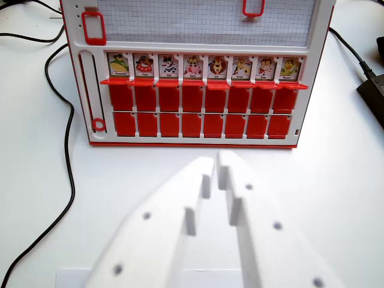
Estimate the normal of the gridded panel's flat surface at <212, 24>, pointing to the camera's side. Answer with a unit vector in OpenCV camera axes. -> [0.02, 0.48, -0.88]
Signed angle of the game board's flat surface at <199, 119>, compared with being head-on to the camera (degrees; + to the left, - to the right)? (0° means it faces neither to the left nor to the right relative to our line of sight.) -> -4
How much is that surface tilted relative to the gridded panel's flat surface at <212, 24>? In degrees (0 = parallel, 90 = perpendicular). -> 2 deg
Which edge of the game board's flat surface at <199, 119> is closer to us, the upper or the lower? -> Upper
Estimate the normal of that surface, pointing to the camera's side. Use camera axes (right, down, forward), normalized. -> [0.03, 0.45, -0.89]
